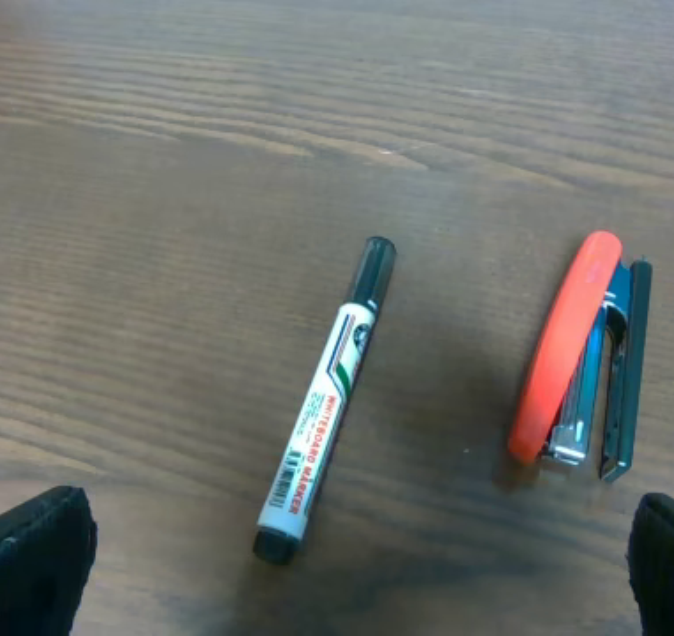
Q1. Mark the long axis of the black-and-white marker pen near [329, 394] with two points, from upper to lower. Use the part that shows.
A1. [387, 239] and [267, 560]

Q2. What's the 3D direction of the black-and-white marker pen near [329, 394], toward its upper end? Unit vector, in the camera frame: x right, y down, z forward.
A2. (0.32, -0.80, 0.52)

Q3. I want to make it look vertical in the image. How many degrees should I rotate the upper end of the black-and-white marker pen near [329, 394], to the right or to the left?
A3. turn it left by 20°

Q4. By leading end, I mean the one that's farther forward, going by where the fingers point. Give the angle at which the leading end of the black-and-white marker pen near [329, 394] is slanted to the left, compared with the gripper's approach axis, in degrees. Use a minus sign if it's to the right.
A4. -20

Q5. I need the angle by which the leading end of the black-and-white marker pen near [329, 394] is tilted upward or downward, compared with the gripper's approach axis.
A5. up by 31°

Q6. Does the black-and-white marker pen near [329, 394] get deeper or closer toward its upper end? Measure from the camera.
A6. deeper

